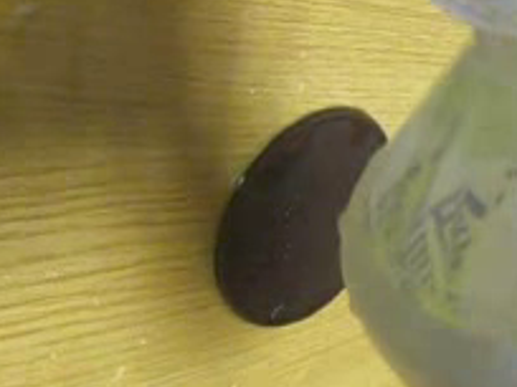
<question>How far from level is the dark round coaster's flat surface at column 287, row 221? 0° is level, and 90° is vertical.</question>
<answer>2°</answer>
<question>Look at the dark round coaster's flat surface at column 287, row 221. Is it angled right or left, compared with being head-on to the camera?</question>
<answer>right</answer>
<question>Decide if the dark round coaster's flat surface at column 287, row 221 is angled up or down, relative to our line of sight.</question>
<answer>down</answer>
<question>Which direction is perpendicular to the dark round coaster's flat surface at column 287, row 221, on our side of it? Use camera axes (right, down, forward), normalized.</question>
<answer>x=0.66, y=0.42, z=-0.62</answer>
